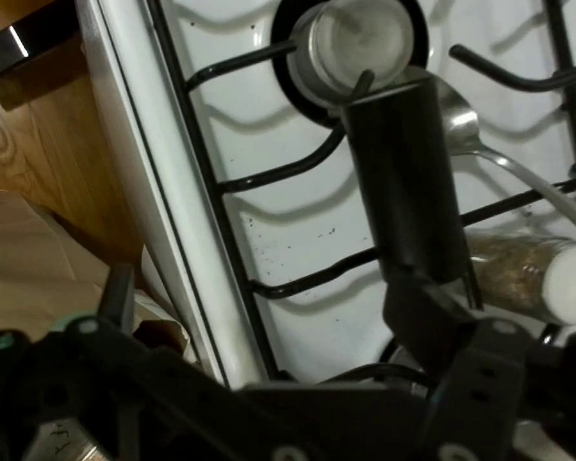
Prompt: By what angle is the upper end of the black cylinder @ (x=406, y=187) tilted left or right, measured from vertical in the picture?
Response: 14 degrees left

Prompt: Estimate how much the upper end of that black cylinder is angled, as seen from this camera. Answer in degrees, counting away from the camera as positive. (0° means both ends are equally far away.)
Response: -14

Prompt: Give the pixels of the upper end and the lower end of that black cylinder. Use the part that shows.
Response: (x=382, y=89) and (x=430, y=285)

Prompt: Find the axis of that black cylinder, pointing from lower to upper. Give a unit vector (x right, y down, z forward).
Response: x=-0.27, y=-0.93, z=-0.26

